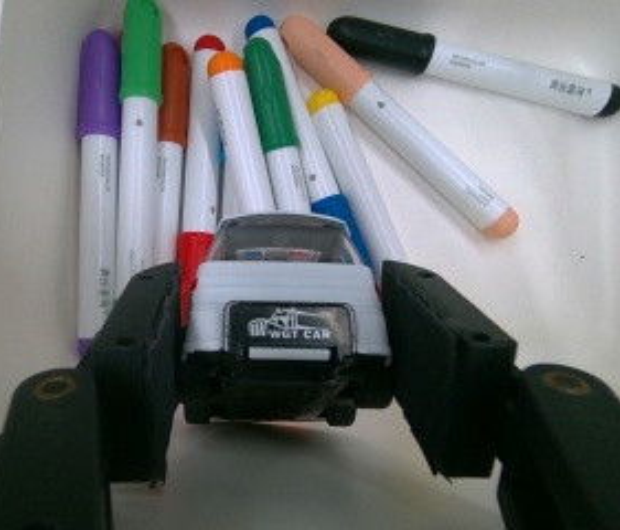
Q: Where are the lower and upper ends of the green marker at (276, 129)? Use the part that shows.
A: (295, 214) and (256, 38)
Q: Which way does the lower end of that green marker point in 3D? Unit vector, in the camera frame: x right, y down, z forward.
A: x=0.21, y=0.97, z=-0.09
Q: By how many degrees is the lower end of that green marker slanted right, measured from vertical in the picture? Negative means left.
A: 13
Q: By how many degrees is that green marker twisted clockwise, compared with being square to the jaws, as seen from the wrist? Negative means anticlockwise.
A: -13
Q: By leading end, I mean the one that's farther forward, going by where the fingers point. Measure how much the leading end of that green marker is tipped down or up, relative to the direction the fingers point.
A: up by 65 degrees
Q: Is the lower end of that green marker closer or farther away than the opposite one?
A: closer
